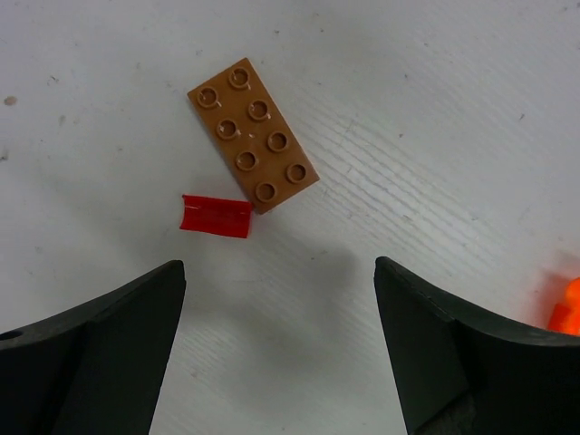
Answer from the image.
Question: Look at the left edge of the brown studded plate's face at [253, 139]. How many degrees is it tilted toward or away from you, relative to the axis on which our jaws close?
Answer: 1° toward me

